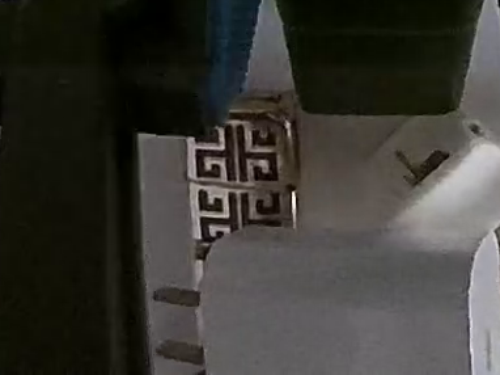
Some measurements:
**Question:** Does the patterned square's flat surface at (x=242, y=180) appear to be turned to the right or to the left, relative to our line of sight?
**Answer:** left

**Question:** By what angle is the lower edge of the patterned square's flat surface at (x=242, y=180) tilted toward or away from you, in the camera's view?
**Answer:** 24° away

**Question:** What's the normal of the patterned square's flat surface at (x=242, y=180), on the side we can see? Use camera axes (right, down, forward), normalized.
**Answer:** [-0.13, 0.41, -0.90]

